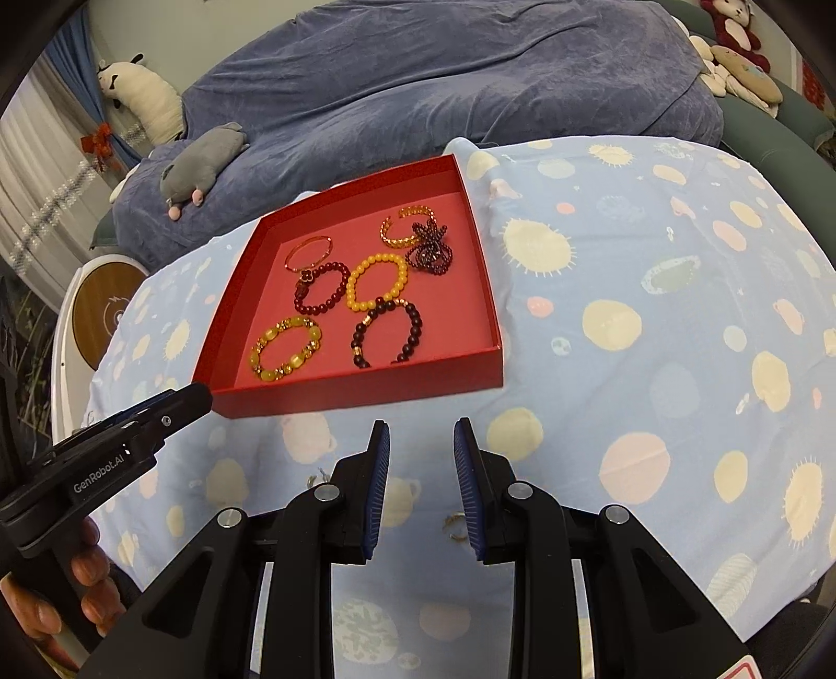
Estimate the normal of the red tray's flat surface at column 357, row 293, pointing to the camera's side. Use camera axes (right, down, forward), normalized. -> [-0.27, -0.53, -0.81]
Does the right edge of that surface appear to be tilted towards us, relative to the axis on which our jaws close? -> yes
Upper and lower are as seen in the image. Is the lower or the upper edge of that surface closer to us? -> the lower edge
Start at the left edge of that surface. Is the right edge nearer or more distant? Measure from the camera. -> nearer
